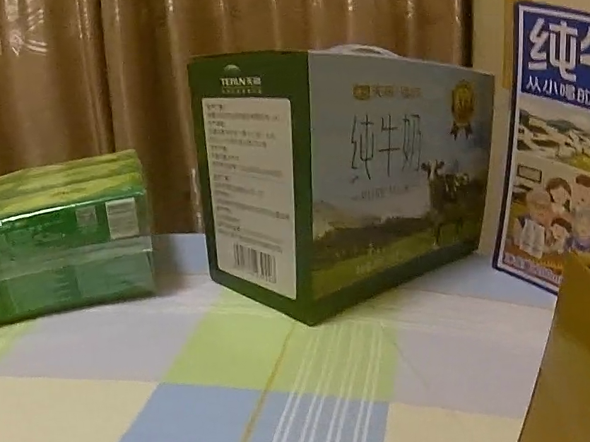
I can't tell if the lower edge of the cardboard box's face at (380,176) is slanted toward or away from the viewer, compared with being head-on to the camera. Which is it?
Away.
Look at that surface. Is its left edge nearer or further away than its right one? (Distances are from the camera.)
Nearer.
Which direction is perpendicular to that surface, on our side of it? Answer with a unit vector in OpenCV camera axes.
x=0.71, y=0.20, z=-0.68
